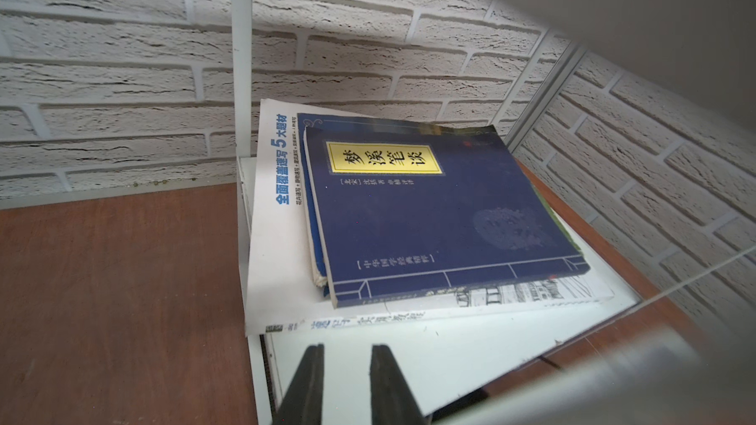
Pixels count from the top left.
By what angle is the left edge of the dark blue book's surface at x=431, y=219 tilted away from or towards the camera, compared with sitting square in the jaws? Towards by 13 degrees.
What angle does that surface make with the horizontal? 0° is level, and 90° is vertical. 3 degrees.
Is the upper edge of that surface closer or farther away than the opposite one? Farther away.
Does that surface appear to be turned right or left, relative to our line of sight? Right.
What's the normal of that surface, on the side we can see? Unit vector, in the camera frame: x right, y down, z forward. [0.30, -0.58, -0.76]
